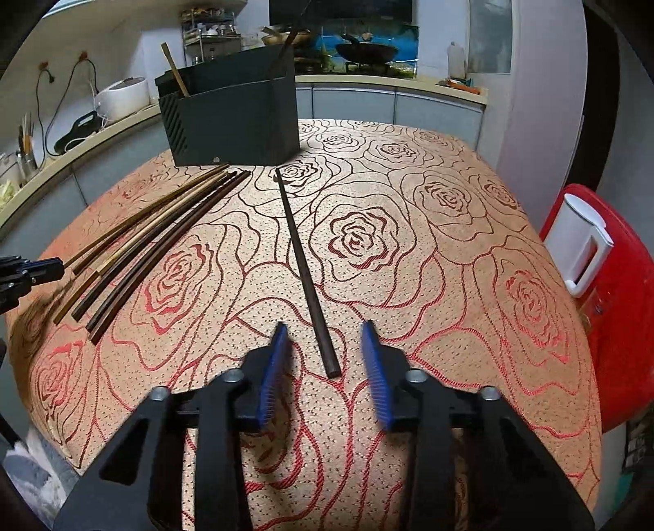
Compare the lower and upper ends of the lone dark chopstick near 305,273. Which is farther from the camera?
Upper

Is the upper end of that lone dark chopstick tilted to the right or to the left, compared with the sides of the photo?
Left

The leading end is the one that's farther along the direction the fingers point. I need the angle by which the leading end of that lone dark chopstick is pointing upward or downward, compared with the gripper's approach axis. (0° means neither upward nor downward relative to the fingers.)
Up by 29 degrees

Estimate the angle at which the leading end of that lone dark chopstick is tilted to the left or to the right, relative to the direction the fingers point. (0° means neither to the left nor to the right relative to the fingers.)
Left by 16 degrees

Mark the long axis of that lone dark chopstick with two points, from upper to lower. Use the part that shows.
277,168 and 335,378

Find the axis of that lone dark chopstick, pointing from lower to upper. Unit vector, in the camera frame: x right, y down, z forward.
[-0.25, -0.67, 0.70]

